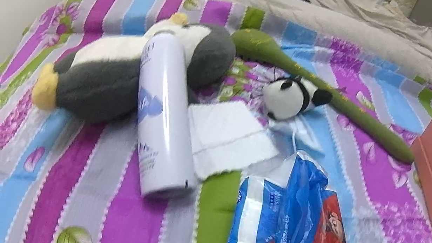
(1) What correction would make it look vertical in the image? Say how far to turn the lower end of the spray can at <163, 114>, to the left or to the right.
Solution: Turn it to the left by 3 degrees
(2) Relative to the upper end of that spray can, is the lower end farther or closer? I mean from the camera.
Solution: Closer
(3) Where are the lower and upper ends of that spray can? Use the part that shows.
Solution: <172, 196> and <162, 32>
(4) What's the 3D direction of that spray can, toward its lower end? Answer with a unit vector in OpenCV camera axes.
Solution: x=0.15, y=0.88, z=-0.46
